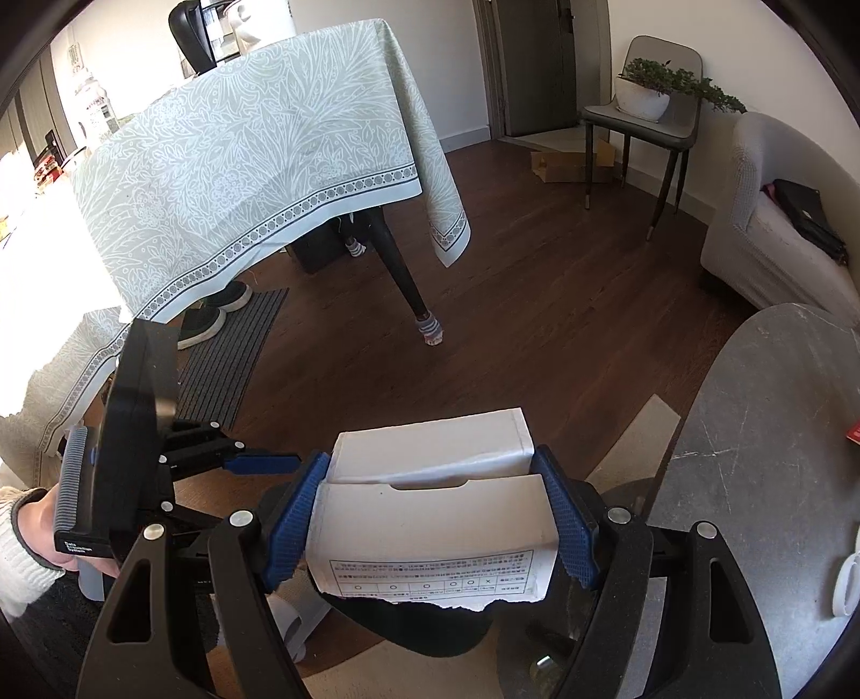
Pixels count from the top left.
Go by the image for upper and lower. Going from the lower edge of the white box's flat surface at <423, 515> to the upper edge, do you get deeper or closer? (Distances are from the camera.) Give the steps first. Normal (right, down, forward): [-0.07, -0.84, -0.54]
Result: deeper
